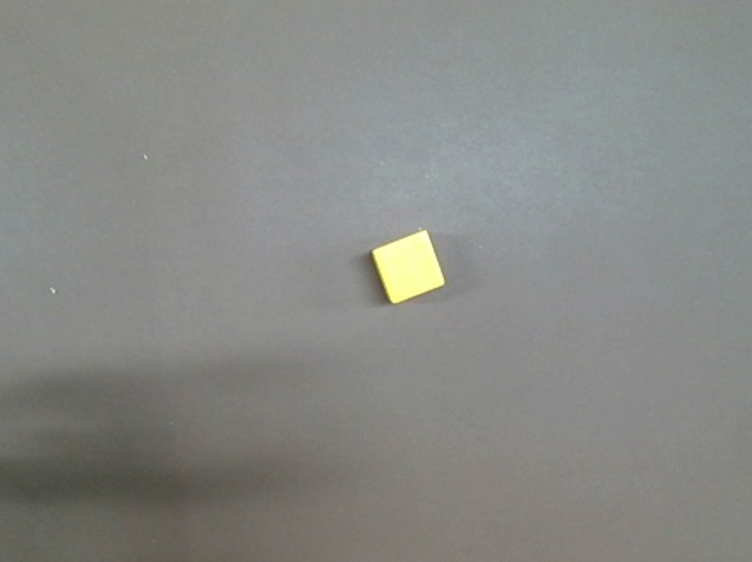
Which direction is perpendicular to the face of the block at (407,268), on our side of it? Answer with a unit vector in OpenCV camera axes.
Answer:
(0.01, 0.00, -1.00)
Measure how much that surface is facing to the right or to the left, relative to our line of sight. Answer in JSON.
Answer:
{"direction": "right", "degrees": 3}
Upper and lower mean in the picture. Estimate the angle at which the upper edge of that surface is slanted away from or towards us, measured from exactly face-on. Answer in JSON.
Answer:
{"direction": "away", "degrees": 1}
